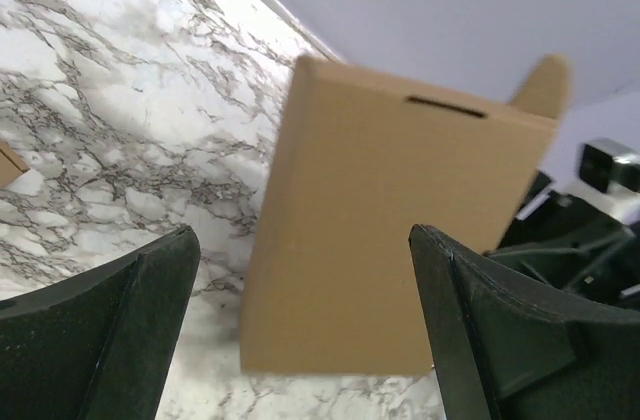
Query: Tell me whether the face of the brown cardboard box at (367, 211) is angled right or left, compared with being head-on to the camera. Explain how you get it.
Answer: Normal (right, down, forward): x=0.20, y=0.50, z=-0.84
Result: Right
